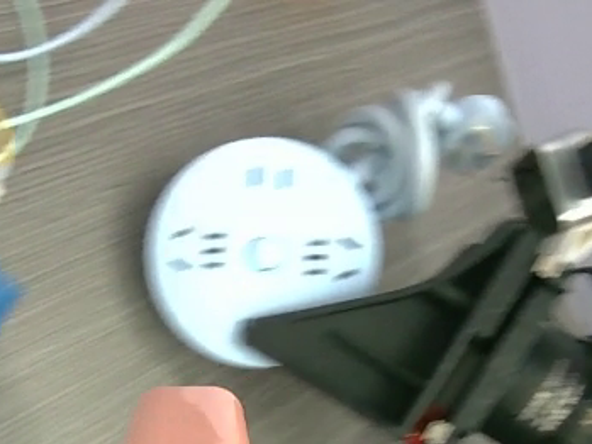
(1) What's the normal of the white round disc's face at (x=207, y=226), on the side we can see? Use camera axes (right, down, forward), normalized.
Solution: x=0.27, y=-0.14, z=-0.95
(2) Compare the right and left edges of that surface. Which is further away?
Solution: The right edge.
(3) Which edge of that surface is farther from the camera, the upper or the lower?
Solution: The upper edge.
